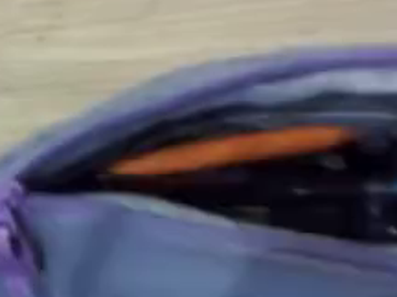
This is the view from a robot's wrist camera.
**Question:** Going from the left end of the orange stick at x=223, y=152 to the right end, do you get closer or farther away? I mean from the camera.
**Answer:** Farther away

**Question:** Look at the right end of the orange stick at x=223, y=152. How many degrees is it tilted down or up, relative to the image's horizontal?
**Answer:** Up by 9 degrees

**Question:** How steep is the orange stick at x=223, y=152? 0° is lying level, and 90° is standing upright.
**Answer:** 24 degrees

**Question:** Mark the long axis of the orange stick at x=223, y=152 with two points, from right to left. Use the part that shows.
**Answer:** x=353, y=132 and x=108, y=169

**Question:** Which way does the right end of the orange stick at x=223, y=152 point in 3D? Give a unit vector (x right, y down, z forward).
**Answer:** [0.94, -0.12, 0.31]

